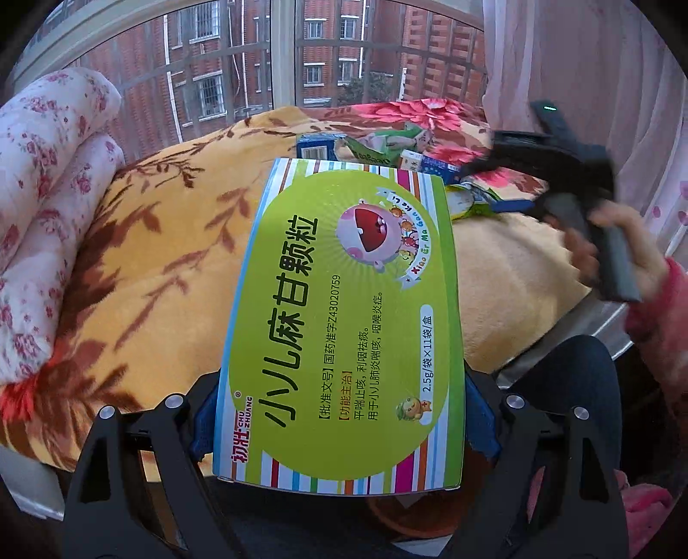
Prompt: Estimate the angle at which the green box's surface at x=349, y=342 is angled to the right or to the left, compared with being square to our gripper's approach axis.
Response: 6 deg right

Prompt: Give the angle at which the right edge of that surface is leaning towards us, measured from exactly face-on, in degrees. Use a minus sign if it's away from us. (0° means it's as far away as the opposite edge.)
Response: -6

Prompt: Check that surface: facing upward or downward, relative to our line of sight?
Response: up

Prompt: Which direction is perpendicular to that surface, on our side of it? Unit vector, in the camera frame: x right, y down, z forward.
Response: (0.09, -0.39, -0.92)

